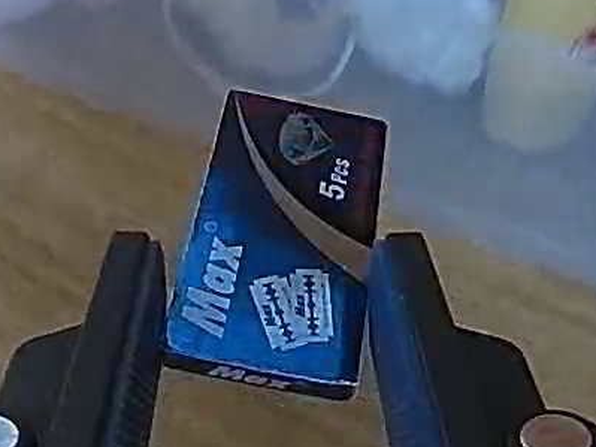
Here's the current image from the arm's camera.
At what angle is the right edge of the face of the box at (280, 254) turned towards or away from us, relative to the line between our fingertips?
6° away from us.

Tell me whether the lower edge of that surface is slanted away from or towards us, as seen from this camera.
Towards us.

